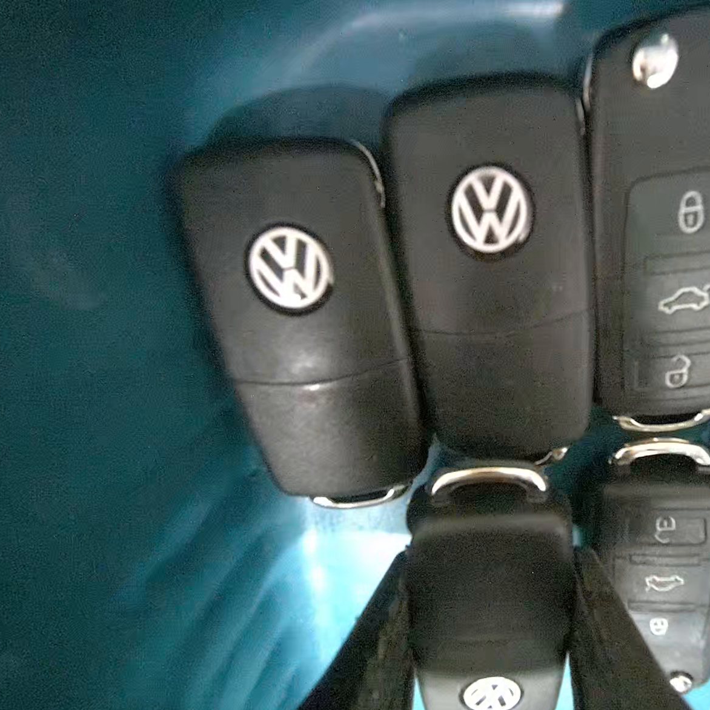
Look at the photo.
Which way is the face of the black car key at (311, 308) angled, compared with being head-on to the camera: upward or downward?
Down

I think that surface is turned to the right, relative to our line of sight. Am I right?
No

